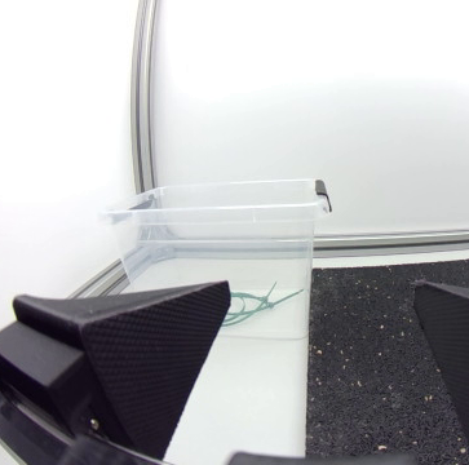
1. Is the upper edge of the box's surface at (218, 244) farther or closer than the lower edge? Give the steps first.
Normal (right, down, forward): x=-0.22, y=0.59, z=-0.77
Result: Closer
